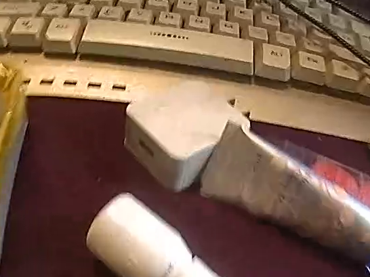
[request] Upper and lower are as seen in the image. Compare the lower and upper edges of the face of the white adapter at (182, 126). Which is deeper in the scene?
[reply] The upper edge
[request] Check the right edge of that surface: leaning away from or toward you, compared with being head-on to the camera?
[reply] Away from me
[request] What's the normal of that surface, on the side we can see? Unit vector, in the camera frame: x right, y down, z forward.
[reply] (0.15, -0.71, -0.68)
